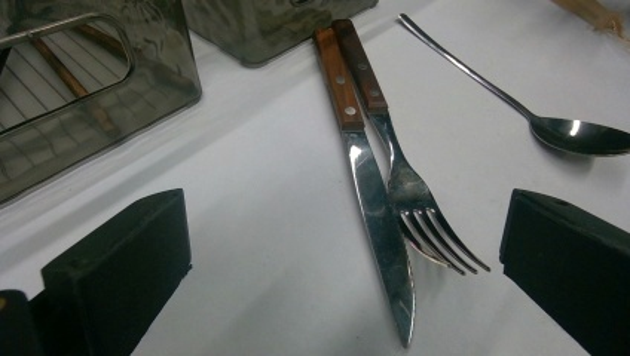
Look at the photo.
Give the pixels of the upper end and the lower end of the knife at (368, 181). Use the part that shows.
(323, 27) and (416, 344)
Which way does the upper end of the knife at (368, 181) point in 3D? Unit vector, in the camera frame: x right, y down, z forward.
x=-0.15, y=-0.82, z=0.55
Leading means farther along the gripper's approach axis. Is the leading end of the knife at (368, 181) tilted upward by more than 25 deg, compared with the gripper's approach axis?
yes
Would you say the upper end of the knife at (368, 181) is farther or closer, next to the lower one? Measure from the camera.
farther
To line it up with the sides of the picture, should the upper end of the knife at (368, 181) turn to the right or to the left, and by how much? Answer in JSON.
{"turn": "right", "degrees": 16}
